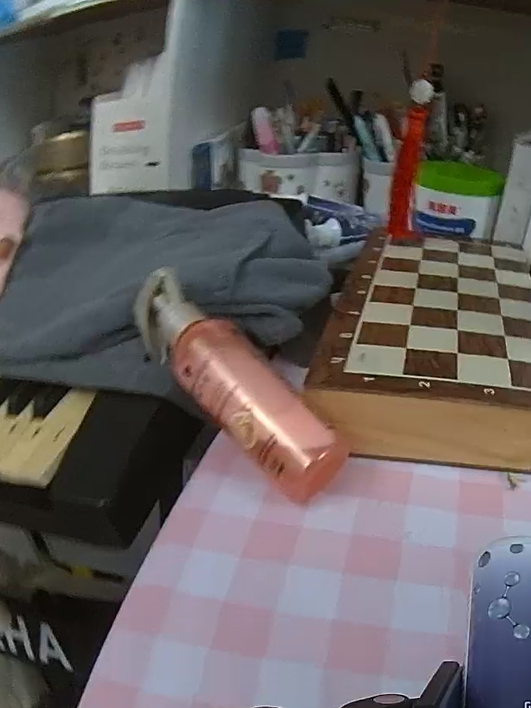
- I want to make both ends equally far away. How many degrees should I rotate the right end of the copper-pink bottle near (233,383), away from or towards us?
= Turn it away from us by 33 degrees.
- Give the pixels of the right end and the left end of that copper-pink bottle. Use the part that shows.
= (332,477) and (139,288)
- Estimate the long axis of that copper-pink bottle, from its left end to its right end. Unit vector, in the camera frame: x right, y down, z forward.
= (0.64, 0.57, -0.52)
